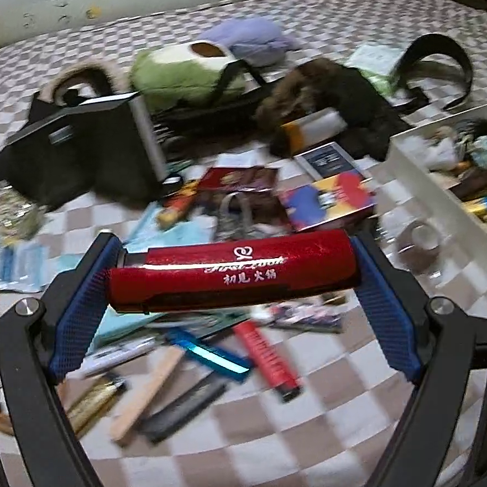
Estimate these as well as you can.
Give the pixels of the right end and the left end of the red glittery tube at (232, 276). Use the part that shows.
(357, 251) and (105, 290)
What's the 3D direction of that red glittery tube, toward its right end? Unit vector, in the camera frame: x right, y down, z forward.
[0.98, -0.15, 0.11]
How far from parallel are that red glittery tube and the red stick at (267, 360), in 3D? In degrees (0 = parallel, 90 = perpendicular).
70 deg
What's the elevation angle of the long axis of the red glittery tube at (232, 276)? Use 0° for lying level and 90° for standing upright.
1 deg
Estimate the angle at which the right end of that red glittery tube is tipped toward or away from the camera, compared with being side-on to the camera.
4 deg away from the camera
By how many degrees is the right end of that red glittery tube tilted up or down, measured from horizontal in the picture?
9 deg up
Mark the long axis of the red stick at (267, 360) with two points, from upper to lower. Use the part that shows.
(239, 323) and (295, 397)
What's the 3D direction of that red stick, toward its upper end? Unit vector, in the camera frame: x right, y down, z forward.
[-0.51, -0.64, 0.57]
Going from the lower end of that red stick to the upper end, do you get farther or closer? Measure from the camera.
farther
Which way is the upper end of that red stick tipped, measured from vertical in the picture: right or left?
left
